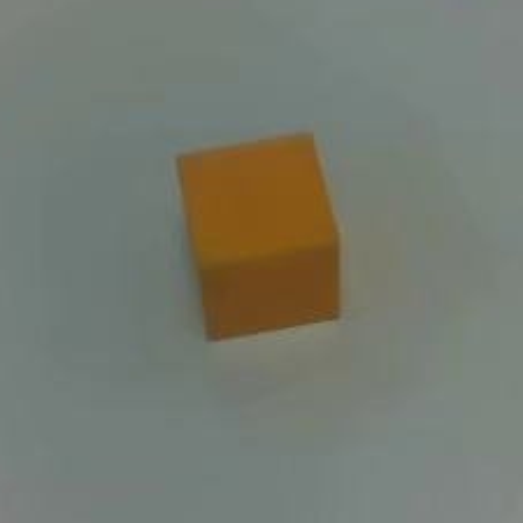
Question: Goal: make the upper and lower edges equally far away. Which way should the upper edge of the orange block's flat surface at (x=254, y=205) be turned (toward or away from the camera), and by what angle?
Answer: turn it toward the camera by 36°

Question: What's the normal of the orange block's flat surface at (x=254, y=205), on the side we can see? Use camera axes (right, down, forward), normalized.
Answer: [-0.06, -0.55, -0.83]

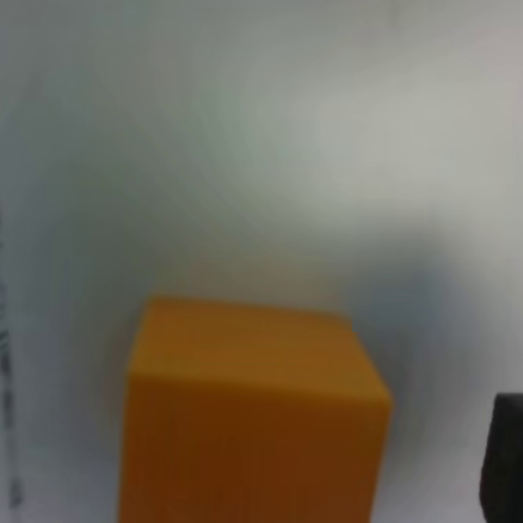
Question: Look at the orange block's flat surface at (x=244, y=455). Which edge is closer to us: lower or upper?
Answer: upper

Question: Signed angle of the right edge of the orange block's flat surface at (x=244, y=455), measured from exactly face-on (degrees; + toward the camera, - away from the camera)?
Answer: -3

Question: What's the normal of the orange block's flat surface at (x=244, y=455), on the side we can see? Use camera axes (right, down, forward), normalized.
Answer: [0.07, 0.28, -0.96]

